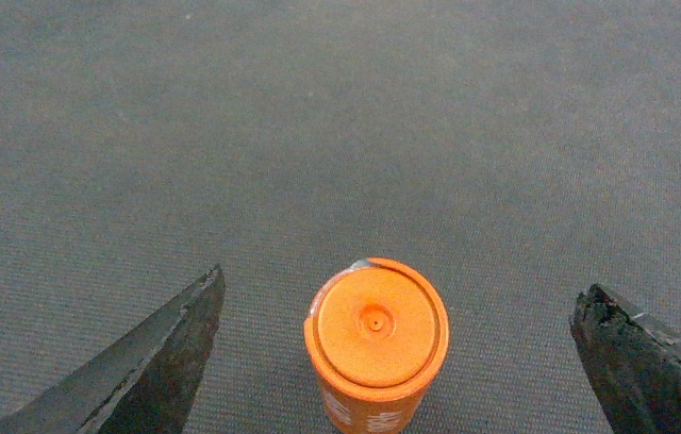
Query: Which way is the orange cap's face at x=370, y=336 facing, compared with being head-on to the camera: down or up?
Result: Up
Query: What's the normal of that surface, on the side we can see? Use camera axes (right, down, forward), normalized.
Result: (-0.02, -0.57, -0.82)
